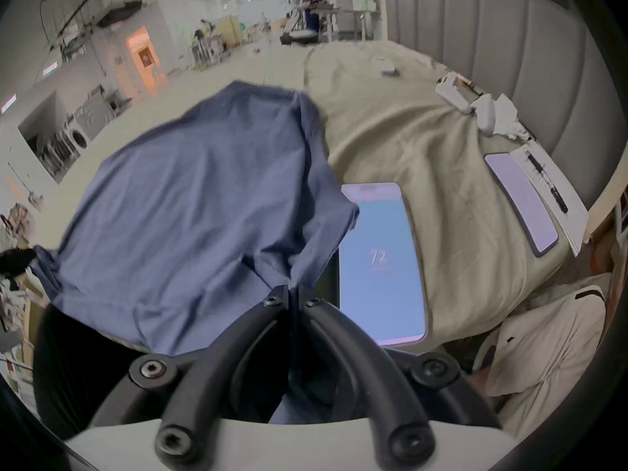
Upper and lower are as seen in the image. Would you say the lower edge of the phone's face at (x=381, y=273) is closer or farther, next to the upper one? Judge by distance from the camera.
Closer.
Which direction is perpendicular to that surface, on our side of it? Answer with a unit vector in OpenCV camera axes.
[-0.11, -0.45, -0.89]
